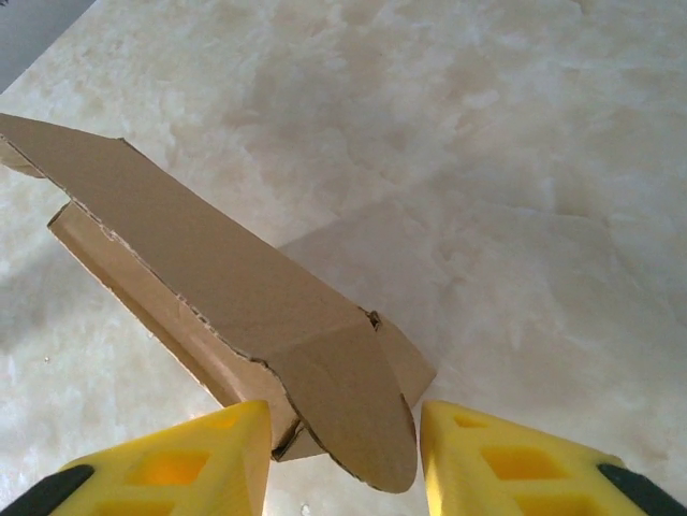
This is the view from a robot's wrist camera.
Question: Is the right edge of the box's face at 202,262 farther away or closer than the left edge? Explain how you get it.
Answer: Normal (right, down, forward): [0.40, -0.87, -0.29]
Result: farther away

